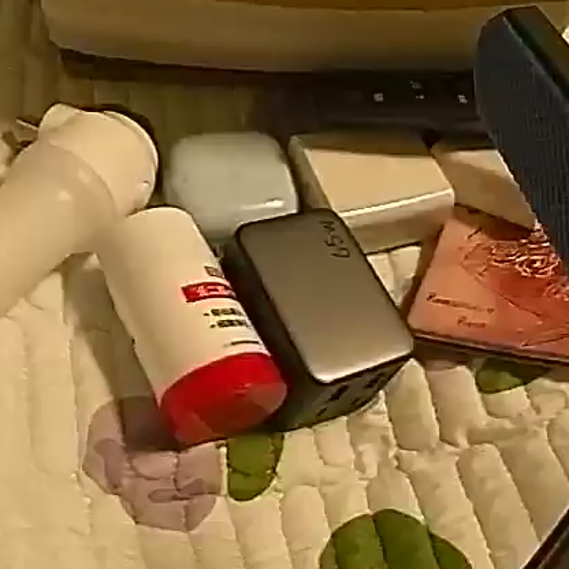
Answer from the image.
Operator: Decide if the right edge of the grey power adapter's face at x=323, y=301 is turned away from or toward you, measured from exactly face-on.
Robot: away
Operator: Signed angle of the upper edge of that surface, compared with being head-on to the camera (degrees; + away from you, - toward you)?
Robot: 33
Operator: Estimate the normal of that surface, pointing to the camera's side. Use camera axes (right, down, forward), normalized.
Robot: x=0.30, y=-0.53, z=-0.79
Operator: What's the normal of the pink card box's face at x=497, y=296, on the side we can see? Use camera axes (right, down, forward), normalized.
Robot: x=0.02, y=-0.62, z=-0.79
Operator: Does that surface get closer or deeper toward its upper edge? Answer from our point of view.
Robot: deeper
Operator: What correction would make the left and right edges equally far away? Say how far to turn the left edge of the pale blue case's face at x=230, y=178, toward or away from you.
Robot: turn it away from me by 8 degrees
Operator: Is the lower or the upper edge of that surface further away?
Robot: upper
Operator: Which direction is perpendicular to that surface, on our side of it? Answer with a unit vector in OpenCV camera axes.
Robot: x=0.17, y=-0.42, z=-0.89
